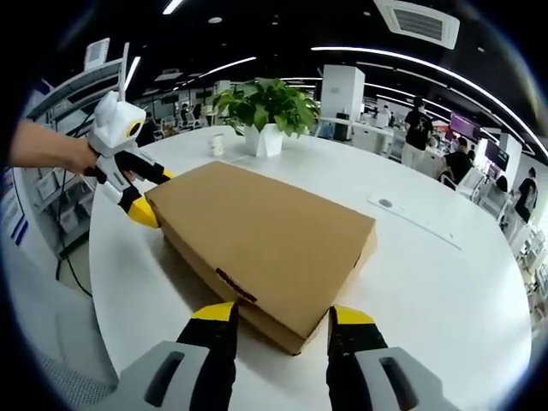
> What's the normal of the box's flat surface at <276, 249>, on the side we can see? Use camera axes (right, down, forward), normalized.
(-0.01, -0.82, -0.57)
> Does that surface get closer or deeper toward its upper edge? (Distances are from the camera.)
deeper
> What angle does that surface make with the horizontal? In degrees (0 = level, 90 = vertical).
3°
